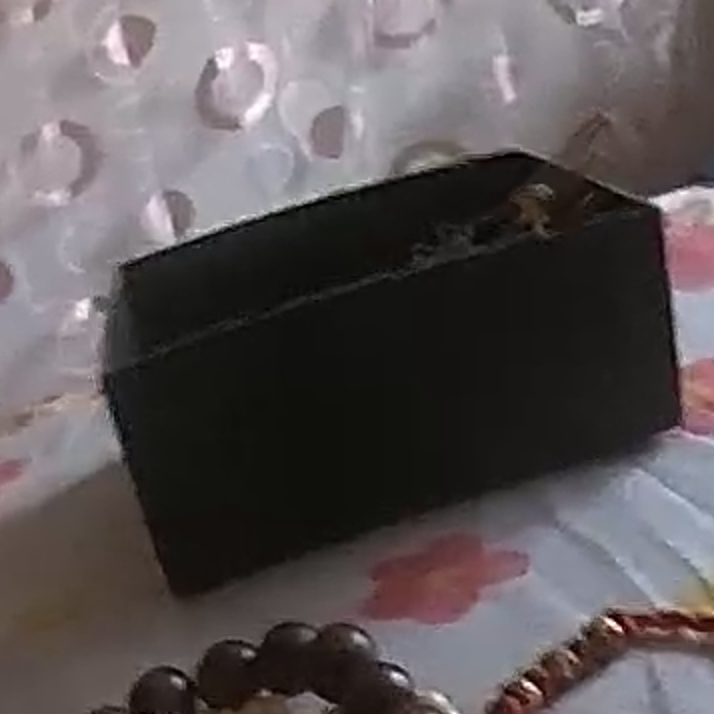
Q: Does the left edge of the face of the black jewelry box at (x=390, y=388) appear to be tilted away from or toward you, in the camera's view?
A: toward
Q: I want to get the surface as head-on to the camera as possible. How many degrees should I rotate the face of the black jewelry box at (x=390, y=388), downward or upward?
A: turn it up by 17°
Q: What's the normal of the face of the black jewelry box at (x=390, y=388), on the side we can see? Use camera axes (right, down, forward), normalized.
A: [0.17, 0.27, -0.95]
